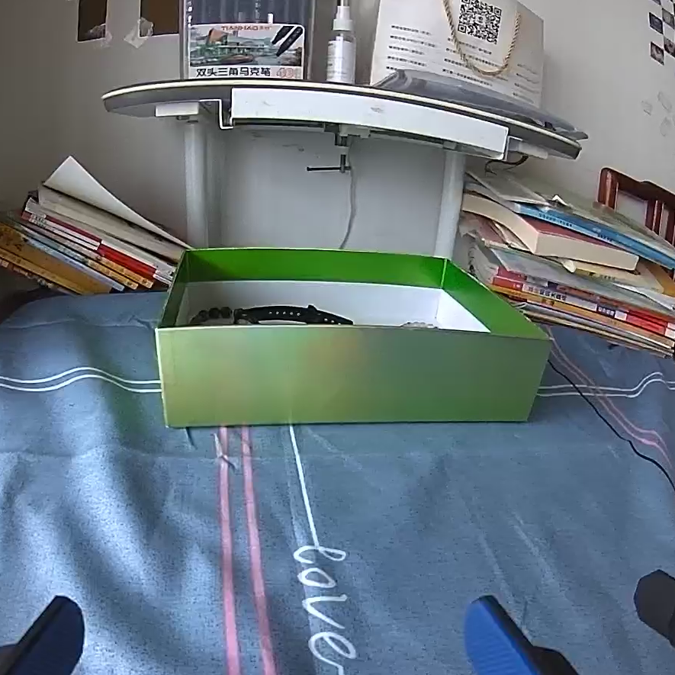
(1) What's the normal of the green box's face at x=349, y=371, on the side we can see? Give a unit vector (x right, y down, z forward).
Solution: [0.20, 0.43, -0.88]
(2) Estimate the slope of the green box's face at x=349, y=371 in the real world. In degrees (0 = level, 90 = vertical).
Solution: 89 deg
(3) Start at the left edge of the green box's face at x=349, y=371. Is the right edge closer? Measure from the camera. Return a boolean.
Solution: False
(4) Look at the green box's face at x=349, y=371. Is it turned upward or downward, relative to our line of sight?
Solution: Down
